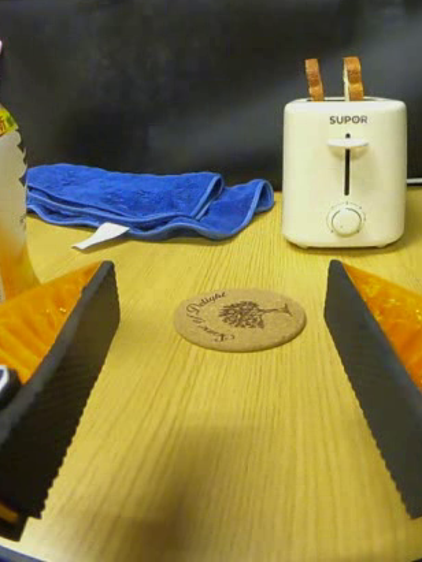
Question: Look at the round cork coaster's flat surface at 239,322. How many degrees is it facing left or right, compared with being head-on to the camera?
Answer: 2 degrees left.

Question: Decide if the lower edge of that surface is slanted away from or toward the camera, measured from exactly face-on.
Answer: Toward.

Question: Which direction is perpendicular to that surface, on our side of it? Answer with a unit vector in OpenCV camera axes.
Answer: [-0.04, -0.86, -0.51]

